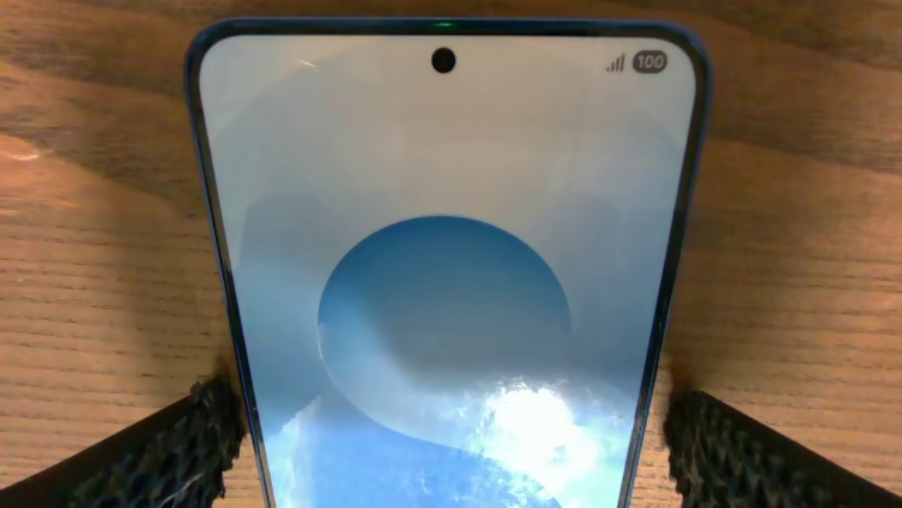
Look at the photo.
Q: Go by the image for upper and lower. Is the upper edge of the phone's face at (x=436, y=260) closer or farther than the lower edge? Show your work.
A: Normal (right, down, forward): [-0.02, 0.37, -0.93]
Result: closer
